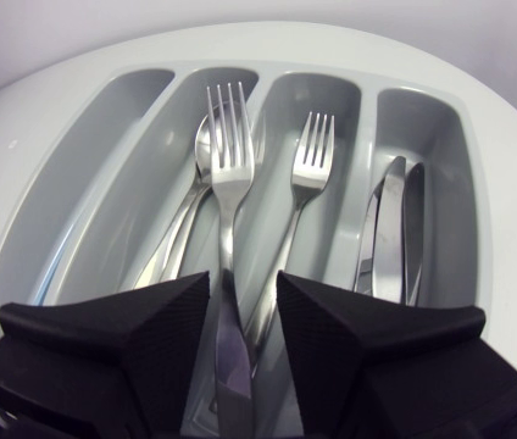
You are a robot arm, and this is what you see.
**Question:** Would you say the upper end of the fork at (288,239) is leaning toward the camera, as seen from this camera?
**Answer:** Nope

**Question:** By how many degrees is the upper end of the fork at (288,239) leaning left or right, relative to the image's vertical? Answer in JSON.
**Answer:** {"direction": "right", "degrees": 18}

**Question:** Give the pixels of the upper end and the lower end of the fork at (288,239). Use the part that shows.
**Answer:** (325,113) and (244,362)

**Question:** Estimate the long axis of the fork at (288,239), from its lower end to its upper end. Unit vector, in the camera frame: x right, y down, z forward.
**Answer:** x=0.33, y=-0.86, z=0.39

